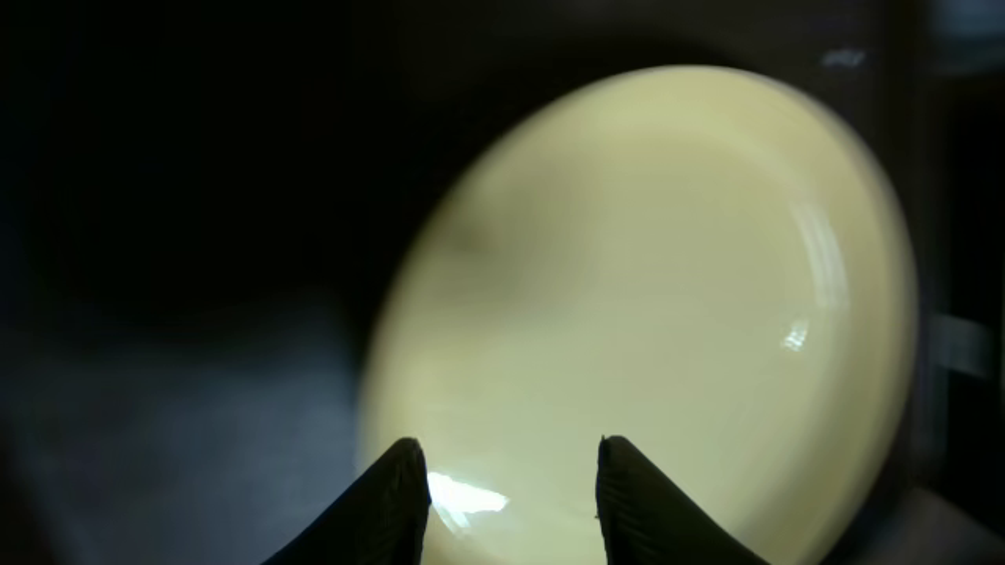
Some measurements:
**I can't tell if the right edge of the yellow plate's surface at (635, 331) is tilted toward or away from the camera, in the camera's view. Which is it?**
away

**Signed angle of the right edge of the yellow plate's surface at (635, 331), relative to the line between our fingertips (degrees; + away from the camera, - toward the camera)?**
19

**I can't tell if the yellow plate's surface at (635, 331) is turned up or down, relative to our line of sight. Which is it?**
down

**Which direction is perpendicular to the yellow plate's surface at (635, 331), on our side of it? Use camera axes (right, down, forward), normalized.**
x=0.32, y=0.18, z=-0.93

